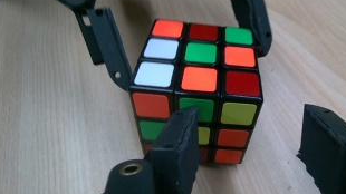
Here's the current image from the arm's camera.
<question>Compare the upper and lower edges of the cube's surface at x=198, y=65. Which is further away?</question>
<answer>the upper edge</answer>
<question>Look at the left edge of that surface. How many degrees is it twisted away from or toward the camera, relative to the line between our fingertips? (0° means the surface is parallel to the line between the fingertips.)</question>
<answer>6 degrees toward the camera</answer>
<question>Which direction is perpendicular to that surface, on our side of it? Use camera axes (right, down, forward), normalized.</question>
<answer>[-0.07, -0.63, -0.78]</answer>
